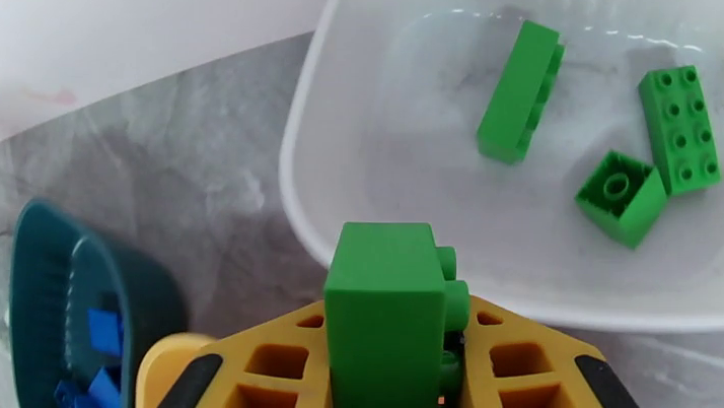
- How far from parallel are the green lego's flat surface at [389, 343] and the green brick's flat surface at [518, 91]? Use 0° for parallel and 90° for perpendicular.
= 26°.
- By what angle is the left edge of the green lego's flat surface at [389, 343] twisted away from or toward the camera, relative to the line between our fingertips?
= 0°.
